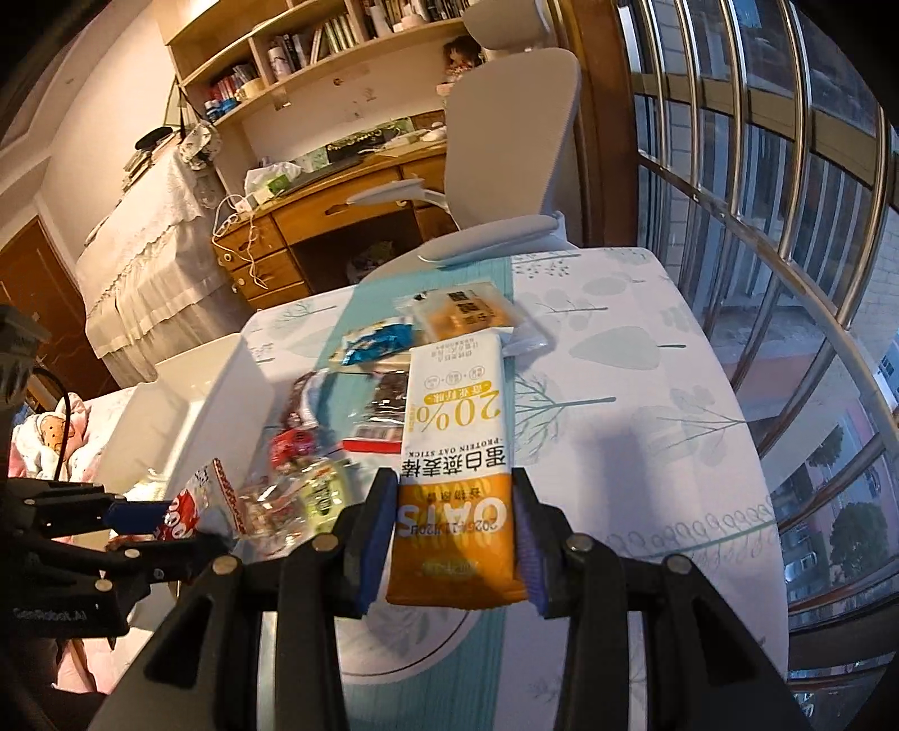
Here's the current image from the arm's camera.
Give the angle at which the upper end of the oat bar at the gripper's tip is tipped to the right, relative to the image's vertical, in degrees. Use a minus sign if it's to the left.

1

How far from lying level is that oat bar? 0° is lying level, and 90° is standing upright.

4°

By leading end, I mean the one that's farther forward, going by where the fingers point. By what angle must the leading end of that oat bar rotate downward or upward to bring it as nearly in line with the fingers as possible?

turn it 39° down

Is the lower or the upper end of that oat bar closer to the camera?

lower

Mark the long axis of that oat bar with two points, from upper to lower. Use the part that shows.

x=455, y=326 and x=448, y=609

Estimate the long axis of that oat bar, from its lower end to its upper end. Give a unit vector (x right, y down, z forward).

(0.03, -0.76, 0.64)

